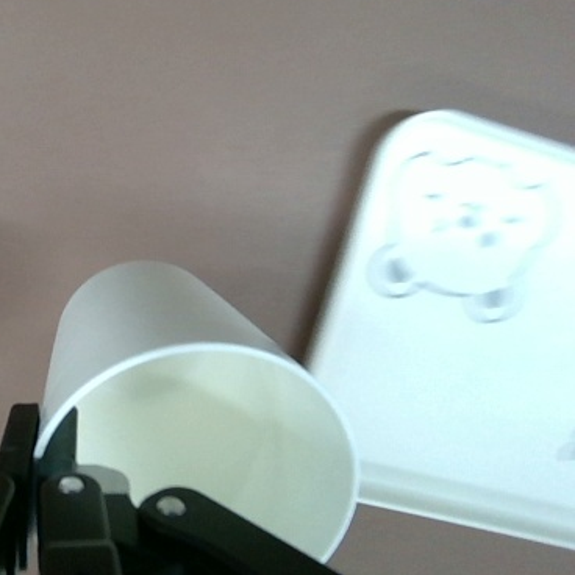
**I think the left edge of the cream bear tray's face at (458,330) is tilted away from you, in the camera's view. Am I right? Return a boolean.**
False

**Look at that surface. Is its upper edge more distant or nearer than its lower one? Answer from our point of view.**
Nearer

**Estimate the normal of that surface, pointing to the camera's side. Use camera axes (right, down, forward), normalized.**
[0.42, 0.20, -0.89]

